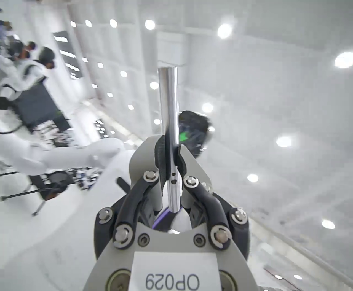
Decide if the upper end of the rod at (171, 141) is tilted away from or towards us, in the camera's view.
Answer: towards us
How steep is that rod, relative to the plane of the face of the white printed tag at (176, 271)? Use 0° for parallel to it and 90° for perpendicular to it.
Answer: 72°
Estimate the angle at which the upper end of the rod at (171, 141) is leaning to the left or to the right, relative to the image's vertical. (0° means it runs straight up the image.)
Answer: to the left by 3°
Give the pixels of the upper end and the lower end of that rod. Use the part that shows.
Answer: (167, 67) and (174, 212)
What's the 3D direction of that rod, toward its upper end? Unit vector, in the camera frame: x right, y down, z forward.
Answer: x=-0.03, y=-0.94, z=-0.33
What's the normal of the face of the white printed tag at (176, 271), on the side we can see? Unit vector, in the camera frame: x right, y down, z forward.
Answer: x=0.04, y=-0.80, z=-0.60
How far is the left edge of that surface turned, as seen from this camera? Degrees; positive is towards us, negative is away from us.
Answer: 3
